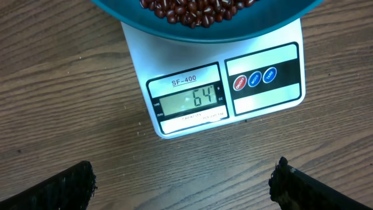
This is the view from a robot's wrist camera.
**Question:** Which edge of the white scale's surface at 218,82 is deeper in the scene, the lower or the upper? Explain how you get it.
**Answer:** Normal (right, down, forward): [0.05, 0.28, -0.96]
Result: Lower.

